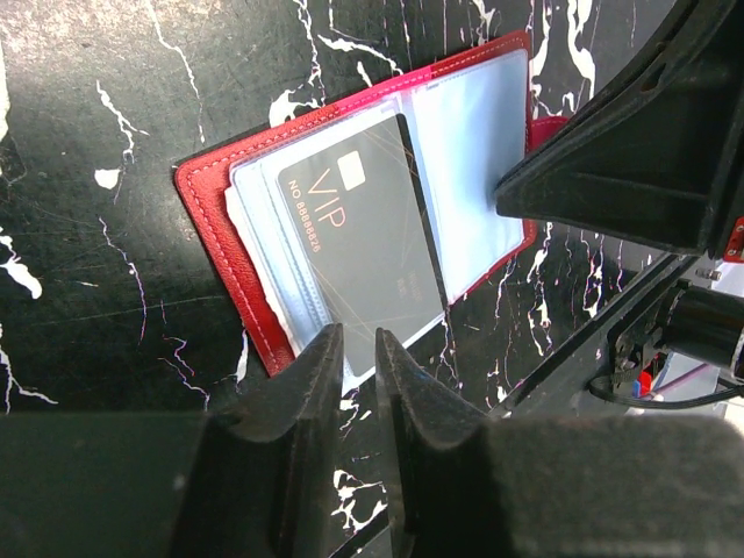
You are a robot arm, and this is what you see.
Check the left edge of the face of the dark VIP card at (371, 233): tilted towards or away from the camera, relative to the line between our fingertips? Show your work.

Normal (right, down, forward): [0.62, 0.25, -0.74]
Line between the fingertips: [1.00, 0.01, 0.02]
Result: towards

